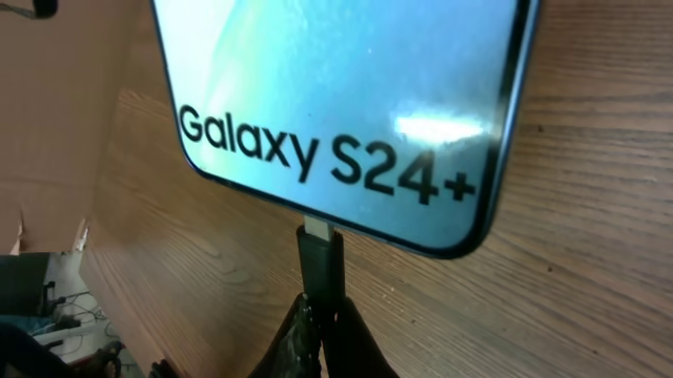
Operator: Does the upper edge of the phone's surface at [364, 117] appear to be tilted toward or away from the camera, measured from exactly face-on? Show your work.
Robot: Normal (right, down, forward): (-0.51, 0.32, -0.80)
Result: toward
